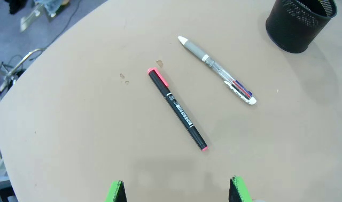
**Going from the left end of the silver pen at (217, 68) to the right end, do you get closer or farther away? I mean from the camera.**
Closer.

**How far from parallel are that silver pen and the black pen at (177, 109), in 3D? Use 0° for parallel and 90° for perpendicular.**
11 degrees.

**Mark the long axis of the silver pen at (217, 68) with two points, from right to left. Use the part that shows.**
(254, 104) and (178, 36)

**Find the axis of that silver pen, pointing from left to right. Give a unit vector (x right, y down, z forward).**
x=0.68, y=0.68, z=-0.27

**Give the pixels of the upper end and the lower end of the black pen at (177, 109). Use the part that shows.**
(149, 68) and (205, 149)

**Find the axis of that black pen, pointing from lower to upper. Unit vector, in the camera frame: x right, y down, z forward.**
x=-0.53, y=-0.78, z=0.31

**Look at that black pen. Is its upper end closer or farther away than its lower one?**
Farther away.

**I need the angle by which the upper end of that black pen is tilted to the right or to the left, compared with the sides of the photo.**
34 degrees left.

